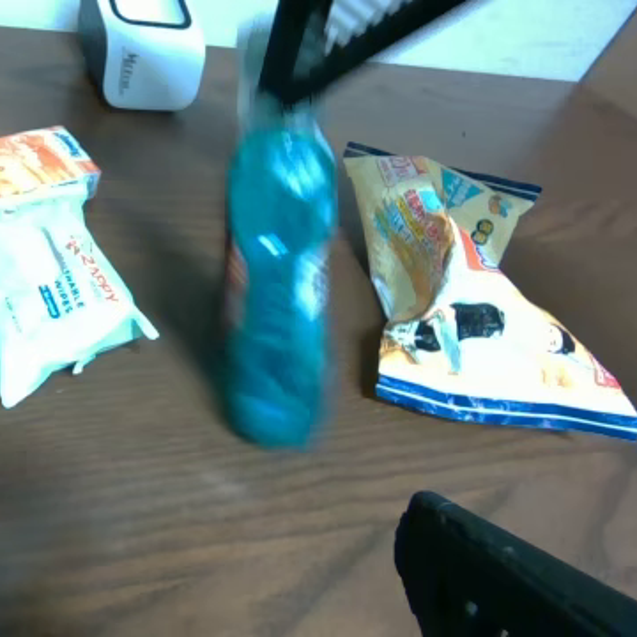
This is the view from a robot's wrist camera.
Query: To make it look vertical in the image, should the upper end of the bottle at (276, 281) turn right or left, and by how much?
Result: Turn it left by 3°.
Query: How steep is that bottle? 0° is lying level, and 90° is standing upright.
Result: 65°.
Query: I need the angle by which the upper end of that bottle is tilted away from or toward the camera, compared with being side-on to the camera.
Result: Toward by 27°.
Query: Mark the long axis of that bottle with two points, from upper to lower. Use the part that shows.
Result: (284, 109) and (267, 446)
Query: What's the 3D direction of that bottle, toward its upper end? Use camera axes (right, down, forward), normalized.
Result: [0.08, -0.88, -0.48]
